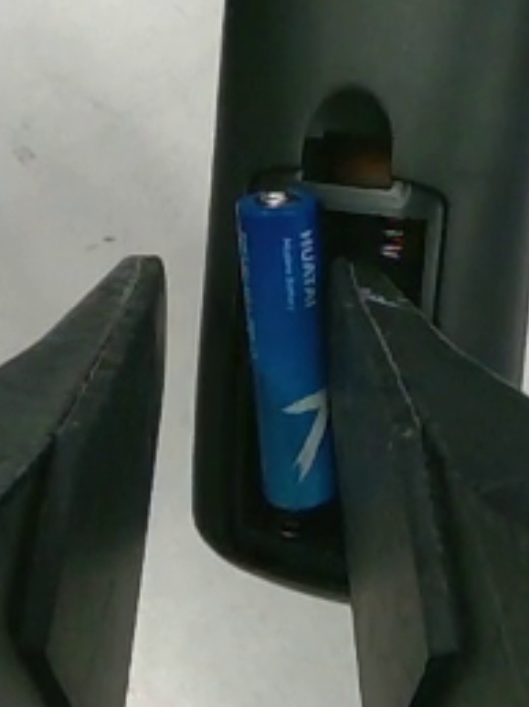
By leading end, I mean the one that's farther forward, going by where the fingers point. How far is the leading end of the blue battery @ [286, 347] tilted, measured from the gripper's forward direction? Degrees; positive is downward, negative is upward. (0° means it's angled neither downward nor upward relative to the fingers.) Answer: -51
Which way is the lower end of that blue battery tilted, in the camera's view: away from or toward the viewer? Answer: away
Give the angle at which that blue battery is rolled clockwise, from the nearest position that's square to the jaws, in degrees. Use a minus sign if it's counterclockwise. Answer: -6
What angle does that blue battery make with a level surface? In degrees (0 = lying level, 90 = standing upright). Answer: 39 deg
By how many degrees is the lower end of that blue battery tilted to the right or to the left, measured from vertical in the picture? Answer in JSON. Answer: {"direction": "right", "degrees": 4}
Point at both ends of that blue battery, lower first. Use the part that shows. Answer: [299, 511] and [274, 191]
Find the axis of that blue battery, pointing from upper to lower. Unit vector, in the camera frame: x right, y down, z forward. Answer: x=0.08, y=0.93, z=0.36
